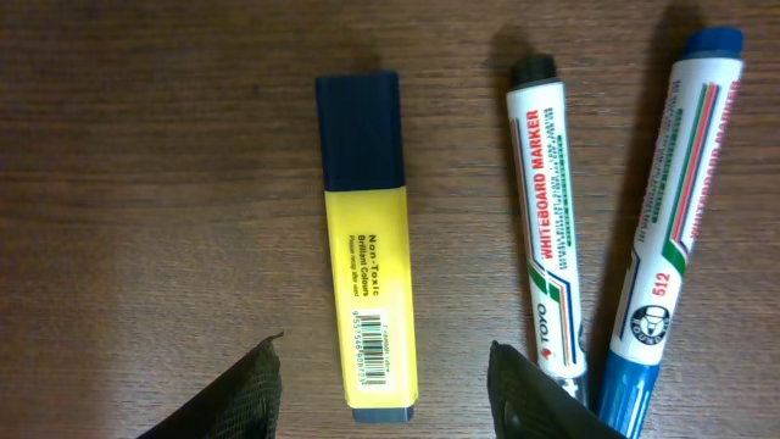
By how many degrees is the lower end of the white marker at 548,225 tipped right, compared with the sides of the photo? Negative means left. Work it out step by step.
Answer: Ends: lower 564,402; upper 531,56
Result: 5
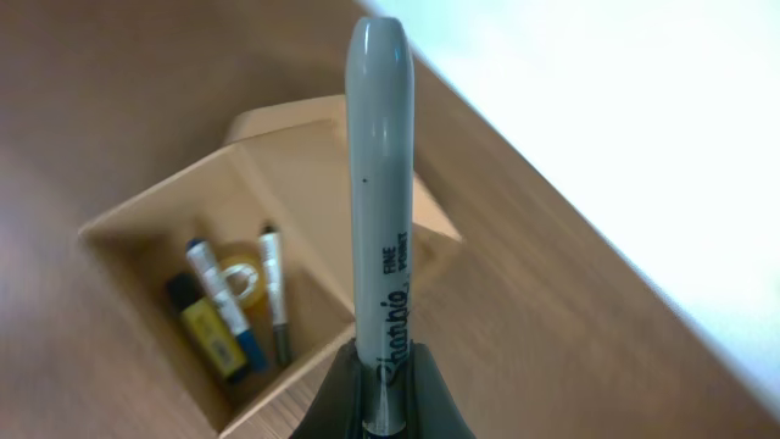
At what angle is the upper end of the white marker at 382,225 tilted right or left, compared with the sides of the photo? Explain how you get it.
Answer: Ends: upper 383,18; lower 382,437
Result: 0°
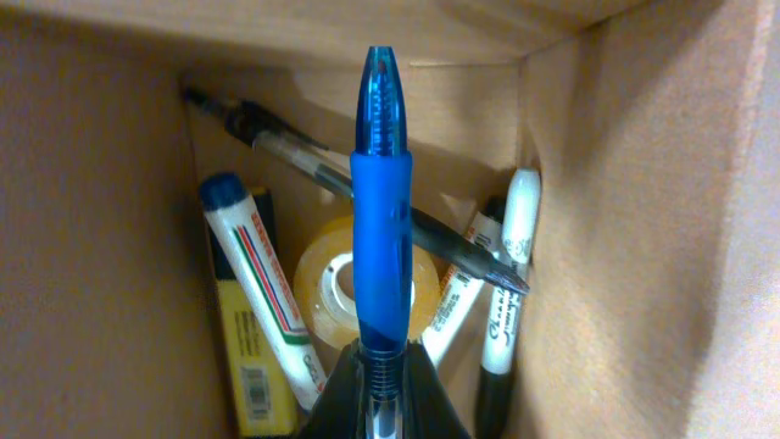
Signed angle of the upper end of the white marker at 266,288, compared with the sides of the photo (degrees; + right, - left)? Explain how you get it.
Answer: Ends: upper 214,175; lower 320,403
Result: -25
